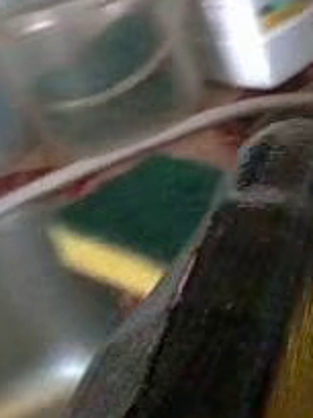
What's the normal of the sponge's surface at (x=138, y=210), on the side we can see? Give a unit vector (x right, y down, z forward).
(-0.35, -0.75, -0.56)

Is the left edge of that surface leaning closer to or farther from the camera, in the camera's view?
farther

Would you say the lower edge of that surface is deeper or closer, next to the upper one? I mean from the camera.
closer

